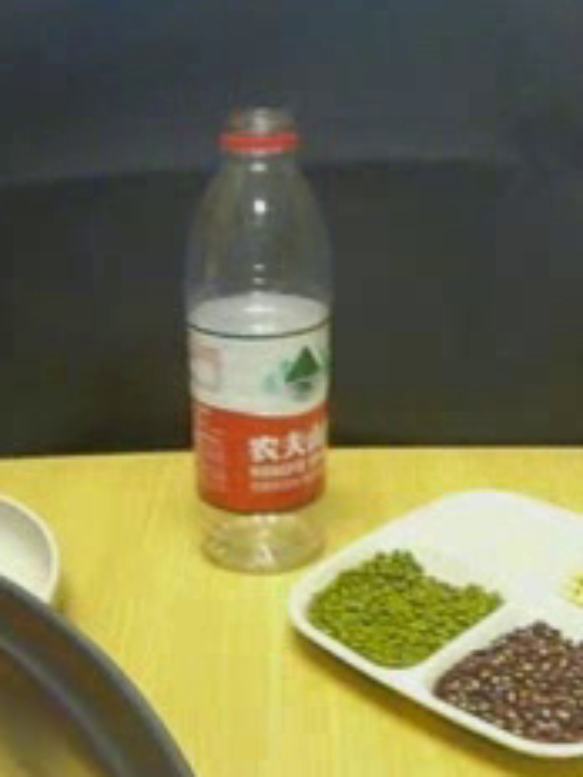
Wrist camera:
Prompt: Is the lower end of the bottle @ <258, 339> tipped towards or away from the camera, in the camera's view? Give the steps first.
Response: Ends: lower <259, 571>; upper <261, 108>
Axis, upper to lower (right, down, forward): x=-0.01, y=0.98, z=0.20
Result: Away from the camera

